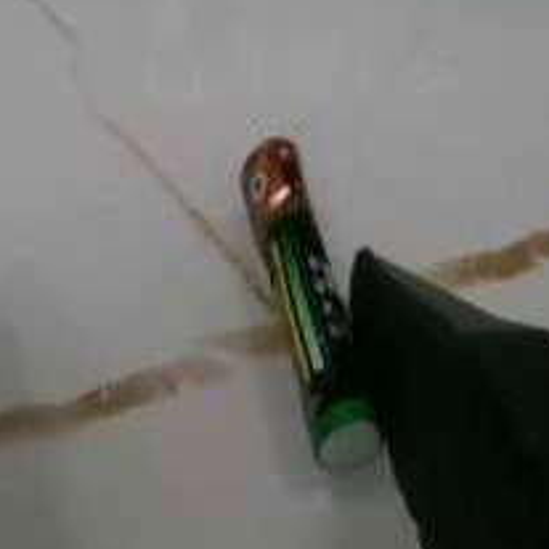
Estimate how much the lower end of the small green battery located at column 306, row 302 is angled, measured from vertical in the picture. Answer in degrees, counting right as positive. 16
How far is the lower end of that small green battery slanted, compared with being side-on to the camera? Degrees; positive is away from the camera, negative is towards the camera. -34
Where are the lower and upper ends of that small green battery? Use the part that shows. column 352, row 465 and column 261, row 143
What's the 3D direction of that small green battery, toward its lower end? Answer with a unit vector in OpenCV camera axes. [0.27, 0.77, -0.58]
